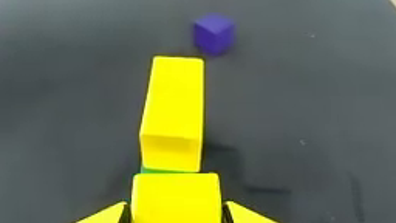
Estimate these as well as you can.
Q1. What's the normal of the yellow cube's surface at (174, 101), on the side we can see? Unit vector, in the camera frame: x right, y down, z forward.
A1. (0.04, -0.68, -0.73)

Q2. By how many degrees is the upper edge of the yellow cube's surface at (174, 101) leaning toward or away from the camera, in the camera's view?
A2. 44 deg away

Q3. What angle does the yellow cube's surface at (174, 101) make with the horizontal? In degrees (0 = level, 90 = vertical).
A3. 0 deg

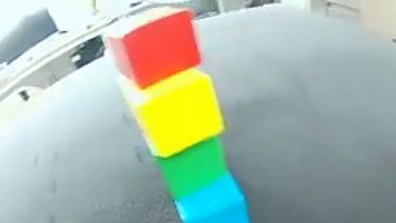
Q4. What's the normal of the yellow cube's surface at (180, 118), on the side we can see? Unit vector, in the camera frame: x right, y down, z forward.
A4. (0.32, 0.21, -0.92)

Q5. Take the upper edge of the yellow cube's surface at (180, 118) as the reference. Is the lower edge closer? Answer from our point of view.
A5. no

